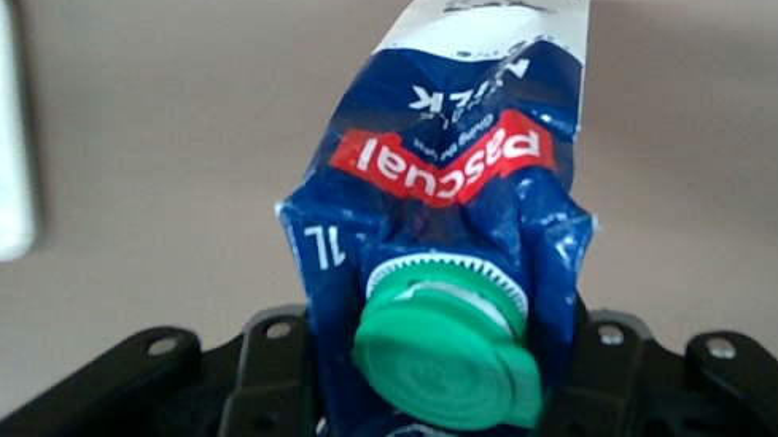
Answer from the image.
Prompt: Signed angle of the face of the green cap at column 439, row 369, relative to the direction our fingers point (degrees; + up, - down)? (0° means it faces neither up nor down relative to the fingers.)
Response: -16

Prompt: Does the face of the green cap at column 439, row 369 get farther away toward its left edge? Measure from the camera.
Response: yes

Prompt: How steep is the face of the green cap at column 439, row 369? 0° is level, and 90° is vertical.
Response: 10 degrees

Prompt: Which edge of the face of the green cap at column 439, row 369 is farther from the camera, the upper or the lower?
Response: lower

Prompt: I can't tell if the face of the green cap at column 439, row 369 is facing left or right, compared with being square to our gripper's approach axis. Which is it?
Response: left

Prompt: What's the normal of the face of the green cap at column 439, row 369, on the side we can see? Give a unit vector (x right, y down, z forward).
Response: [-0.34, 0.58, -0.74]

